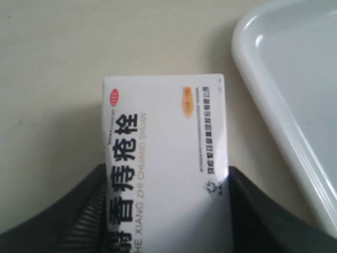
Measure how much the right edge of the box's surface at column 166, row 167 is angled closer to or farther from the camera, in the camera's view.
0 degrees
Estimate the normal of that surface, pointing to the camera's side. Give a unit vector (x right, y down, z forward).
x=0.00, y=-0.23, z=-0.97
